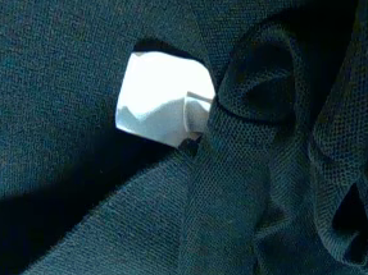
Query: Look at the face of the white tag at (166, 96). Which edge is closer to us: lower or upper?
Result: The upper edge.
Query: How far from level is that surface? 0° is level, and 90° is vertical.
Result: 4 deg.
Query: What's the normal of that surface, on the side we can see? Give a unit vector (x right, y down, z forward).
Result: x=-0.18, y=0.56, z=-0.81
